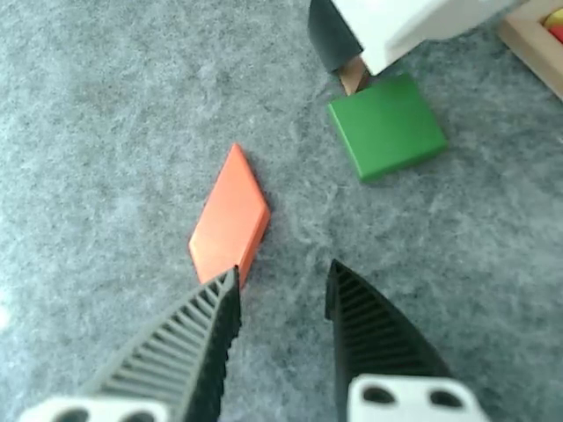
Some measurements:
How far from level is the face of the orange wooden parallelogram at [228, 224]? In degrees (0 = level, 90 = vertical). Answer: 6 degrees
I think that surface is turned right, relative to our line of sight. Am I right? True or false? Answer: false
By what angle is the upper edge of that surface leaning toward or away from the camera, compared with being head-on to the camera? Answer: 17 degrees away from the camera
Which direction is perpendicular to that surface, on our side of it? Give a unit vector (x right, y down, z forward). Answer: [-0.25, -0.31, -0.92]
